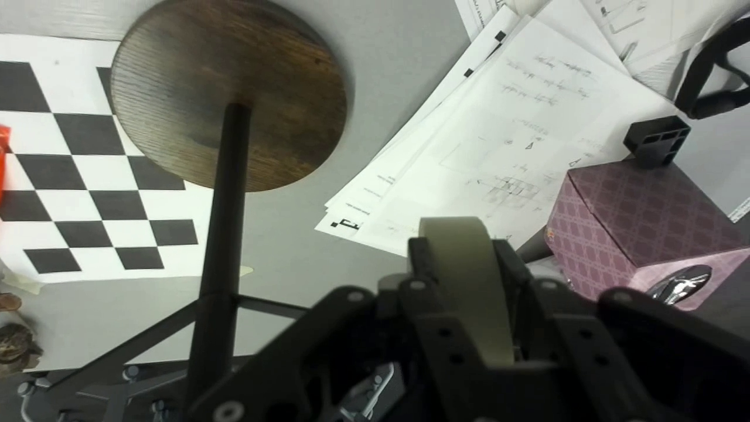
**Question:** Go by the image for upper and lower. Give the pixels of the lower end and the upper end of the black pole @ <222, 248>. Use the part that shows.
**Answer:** <205, 404> and <238, 103>

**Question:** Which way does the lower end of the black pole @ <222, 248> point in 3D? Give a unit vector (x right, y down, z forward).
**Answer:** [0.16, 0.71, -0.69]

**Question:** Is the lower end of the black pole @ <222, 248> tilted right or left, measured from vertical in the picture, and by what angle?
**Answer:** left by 6 degrees

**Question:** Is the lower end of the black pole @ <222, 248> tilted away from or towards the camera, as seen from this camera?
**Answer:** towards the camera

